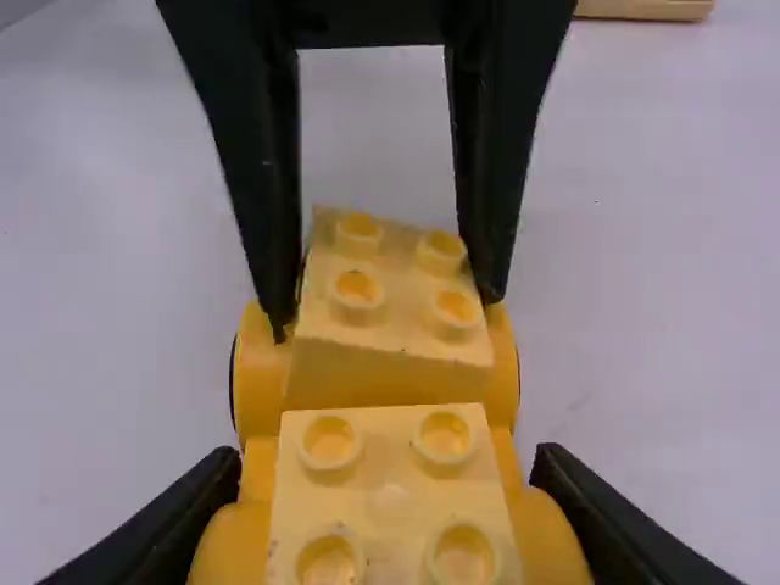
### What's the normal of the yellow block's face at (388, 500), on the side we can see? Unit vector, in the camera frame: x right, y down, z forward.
x=0.07, y=-0.77, z=-0.63

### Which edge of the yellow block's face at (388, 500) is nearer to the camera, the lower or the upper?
Lower.

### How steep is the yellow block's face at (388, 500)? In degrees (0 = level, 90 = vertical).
6°.

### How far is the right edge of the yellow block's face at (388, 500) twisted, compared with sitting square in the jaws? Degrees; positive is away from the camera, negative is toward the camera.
5

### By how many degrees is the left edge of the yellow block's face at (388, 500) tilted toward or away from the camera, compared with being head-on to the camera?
5° toward.

